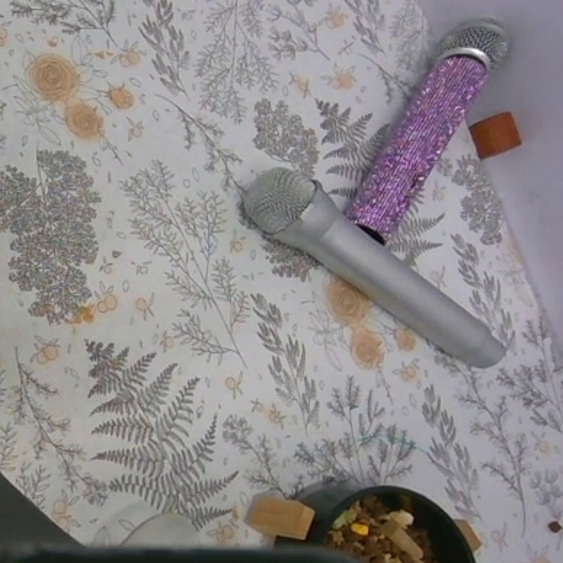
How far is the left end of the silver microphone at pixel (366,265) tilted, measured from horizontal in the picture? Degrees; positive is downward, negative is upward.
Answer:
-37
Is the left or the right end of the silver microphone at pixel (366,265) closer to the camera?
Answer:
The left end.
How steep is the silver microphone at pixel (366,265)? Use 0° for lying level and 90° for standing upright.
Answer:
5°.
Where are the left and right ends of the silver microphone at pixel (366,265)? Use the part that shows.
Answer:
(254,181) and (496,362)
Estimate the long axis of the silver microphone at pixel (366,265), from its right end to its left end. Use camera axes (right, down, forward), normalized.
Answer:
x=-0.68, y=-0.56, z=-0.47
